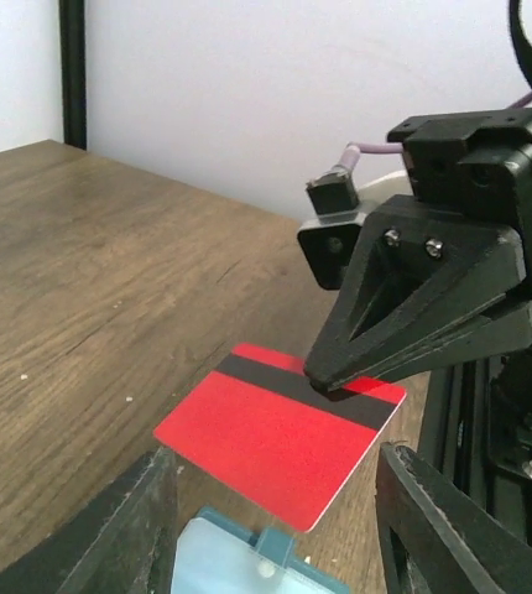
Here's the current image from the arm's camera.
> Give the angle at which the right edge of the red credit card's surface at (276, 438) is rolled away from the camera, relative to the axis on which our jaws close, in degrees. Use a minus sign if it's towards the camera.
-24
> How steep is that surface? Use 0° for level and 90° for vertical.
35°.
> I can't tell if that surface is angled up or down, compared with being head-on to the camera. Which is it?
Up.
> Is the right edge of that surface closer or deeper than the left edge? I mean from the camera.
Closer.
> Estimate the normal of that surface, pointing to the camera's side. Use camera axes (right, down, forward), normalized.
[-0.42, -0.77, -0.48]
